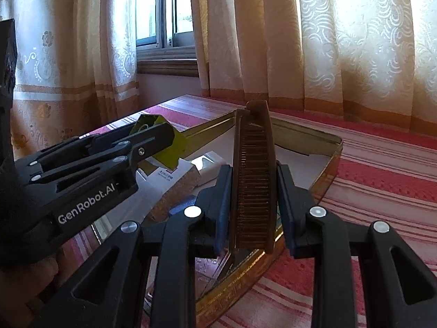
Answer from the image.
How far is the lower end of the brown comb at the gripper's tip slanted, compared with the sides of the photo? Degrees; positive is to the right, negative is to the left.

1

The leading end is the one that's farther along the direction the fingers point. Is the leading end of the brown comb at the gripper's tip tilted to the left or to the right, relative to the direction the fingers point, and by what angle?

1° to the left

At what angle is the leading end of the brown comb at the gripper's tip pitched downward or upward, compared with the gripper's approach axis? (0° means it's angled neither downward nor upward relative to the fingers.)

36° upward

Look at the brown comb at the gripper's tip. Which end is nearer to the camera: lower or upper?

The lower end

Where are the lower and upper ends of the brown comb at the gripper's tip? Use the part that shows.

(254, 253) and (253, 100)

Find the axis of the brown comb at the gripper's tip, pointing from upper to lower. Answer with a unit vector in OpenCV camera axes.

[-0.08, 0.90, -0.43]

